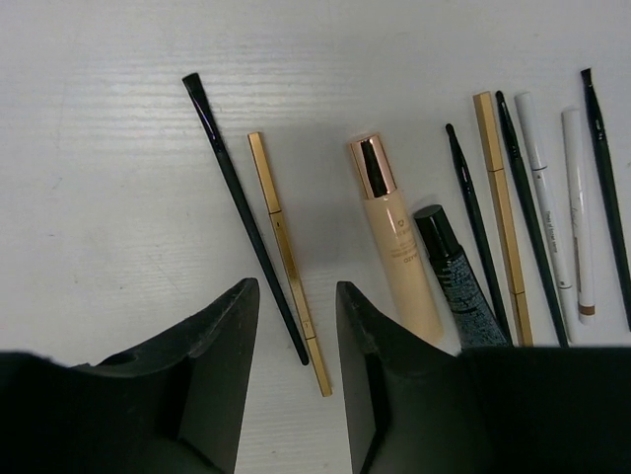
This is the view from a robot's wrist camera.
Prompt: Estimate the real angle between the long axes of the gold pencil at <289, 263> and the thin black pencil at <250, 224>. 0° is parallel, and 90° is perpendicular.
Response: 5°.

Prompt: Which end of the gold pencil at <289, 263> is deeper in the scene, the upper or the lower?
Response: Lower.

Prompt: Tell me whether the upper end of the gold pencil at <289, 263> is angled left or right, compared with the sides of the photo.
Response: Left.

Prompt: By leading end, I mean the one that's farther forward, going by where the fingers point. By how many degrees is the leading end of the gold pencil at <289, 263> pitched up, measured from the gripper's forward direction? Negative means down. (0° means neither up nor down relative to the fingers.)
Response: 56

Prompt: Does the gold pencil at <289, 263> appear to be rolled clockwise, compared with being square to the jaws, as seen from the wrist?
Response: No.

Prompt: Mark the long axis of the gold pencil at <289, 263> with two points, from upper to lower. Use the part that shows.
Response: <253, 132> and <326, 396>

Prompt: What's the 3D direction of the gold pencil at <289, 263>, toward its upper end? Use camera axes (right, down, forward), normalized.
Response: [-0.24, -0.94, -0.26]

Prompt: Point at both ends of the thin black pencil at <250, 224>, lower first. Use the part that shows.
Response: <307, 364> and <189, 74>

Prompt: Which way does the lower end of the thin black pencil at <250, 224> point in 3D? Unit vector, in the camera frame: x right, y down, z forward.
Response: [0.33, 0.91, 0.27]

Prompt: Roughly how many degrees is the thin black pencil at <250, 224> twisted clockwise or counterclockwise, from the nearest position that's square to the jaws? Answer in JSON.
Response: {"direction": "counterclockwise", "degrees": 23}

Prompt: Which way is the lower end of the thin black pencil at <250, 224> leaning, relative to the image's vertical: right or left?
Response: Right.

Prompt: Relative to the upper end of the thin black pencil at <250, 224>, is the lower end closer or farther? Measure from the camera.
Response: Farther.

